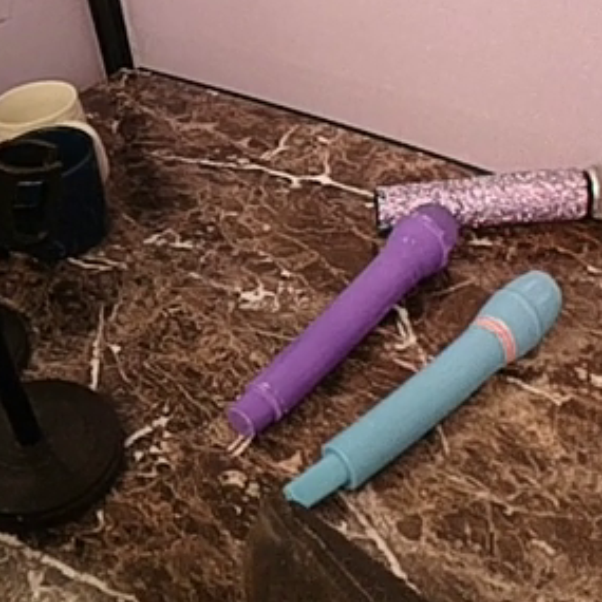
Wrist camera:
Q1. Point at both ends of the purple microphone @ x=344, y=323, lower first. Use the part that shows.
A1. x=234, y=428 and x=447, y=211

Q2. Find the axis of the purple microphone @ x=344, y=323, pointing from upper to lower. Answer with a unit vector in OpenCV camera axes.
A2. [-0.64, 0.58, -0.51]

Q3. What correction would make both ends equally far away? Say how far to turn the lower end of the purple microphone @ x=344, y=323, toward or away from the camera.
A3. turn it away from the camera by 34°

